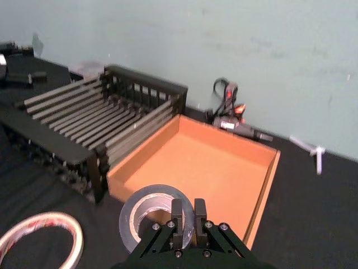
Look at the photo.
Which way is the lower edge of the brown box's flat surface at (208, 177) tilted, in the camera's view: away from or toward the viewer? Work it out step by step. Normal (right, down, forward): (0.07, -0.81, -0.58)
Result: Toward
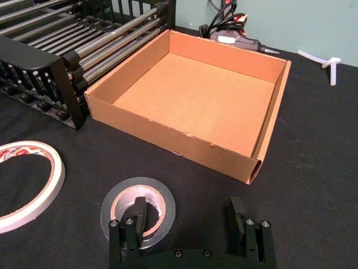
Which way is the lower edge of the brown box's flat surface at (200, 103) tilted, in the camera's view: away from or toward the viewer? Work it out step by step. Normal (right, down, forward): (0.04, -0.68, -0.74)
Result: Toward
